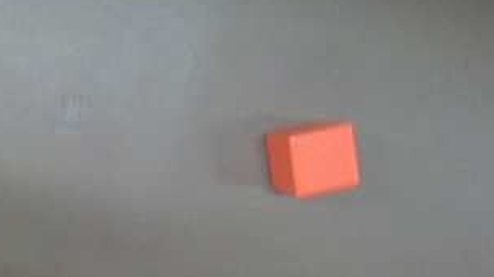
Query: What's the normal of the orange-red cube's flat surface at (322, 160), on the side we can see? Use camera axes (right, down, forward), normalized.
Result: (0.34, 0.07, -0.94)
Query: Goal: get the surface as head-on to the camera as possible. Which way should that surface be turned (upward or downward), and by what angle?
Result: turn it 7° up
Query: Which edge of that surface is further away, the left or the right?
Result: right
